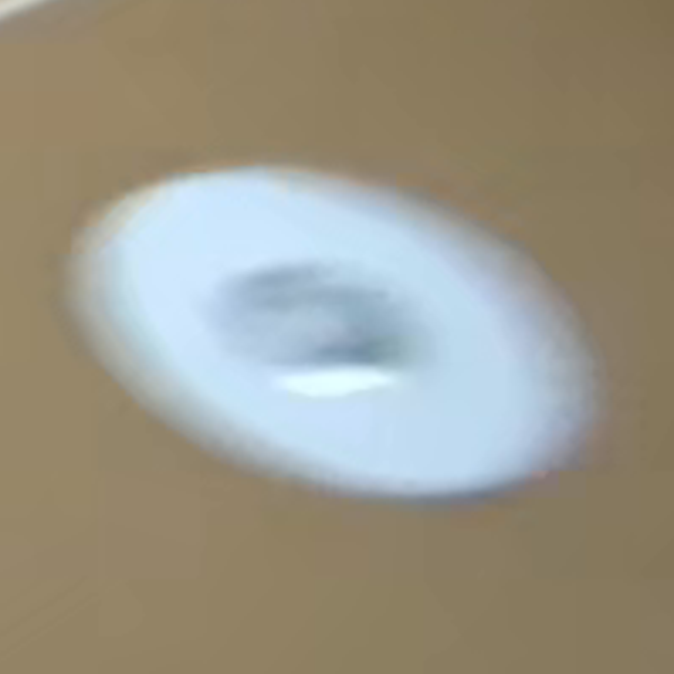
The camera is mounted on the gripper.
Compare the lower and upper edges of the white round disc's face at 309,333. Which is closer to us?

lower

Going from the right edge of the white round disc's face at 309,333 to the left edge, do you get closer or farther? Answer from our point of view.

closer

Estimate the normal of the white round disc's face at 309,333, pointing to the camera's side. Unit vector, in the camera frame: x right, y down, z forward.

[0.33, -0.57, -0.75]

